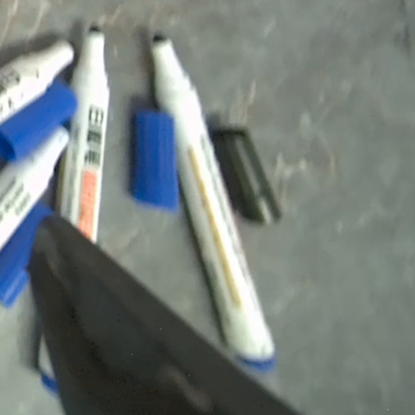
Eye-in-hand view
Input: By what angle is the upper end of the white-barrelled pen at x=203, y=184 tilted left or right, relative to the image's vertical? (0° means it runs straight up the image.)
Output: 16 degrees left
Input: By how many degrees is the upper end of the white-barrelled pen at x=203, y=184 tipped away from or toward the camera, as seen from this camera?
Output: 25 degrees toward
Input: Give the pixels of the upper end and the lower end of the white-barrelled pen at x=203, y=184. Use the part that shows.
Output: x=159, y=34 and x=256, y=370
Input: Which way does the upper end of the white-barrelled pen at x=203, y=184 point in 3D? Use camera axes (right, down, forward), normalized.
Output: [-0.12, -0.89, -0.43]
